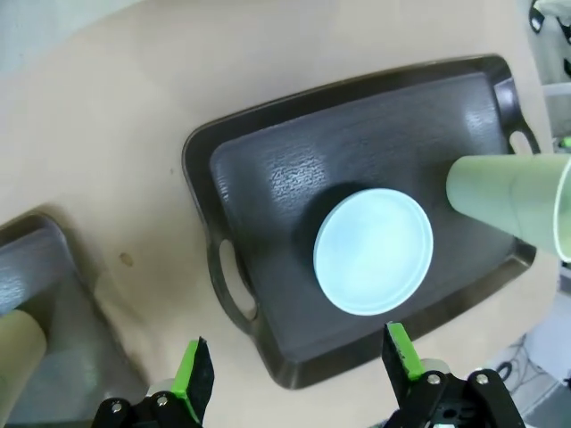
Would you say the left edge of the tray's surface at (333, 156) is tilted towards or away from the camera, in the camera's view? towards
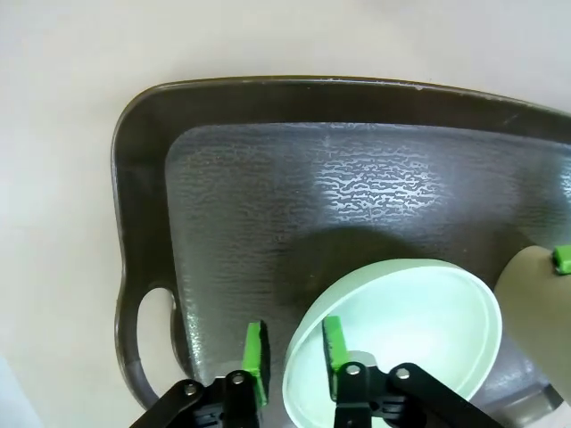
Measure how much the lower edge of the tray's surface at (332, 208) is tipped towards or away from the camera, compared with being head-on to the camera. away by 13 deg
